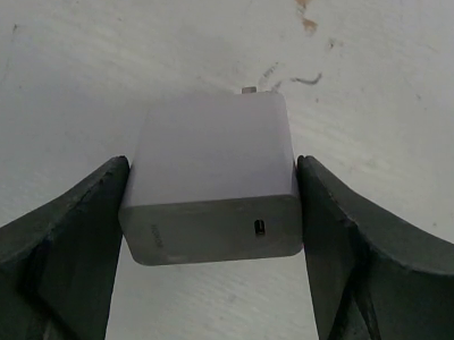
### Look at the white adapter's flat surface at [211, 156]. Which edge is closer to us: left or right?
right

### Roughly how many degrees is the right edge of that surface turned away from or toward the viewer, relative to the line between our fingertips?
5 degrees toward

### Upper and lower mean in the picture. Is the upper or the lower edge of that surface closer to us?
lower

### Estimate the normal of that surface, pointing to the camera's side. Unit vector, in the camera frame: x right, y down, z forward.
x=-0.09, y=-0.77, z=-0.63

